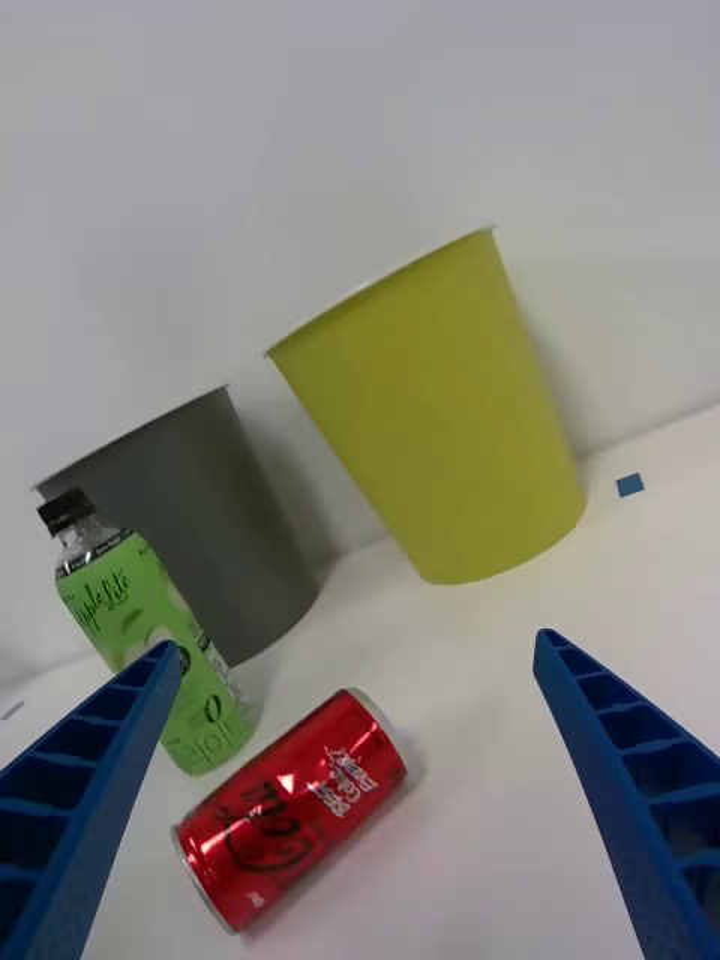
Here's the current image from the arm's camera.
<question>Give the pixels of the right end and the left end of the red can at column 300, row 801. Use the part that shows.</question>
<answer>column 389, row 723 and column 198, row 890</answer>
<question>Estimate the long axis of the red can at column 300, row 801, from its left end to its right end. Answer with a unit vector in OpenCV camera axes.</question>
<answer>[0.77, -0.53, 0.35]</answer>
